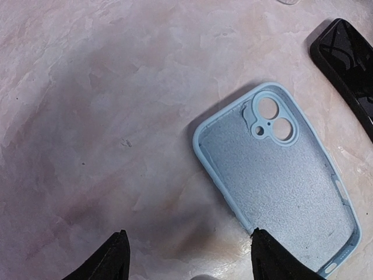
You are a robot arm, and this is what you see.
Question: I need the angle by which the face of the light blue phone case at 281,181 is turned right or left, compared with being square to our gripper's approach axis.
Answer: left by 1°

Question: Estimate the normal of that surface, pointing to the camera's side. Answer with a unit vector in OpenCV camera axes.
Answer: x=-0.02, y=-0.12, z=-0.99

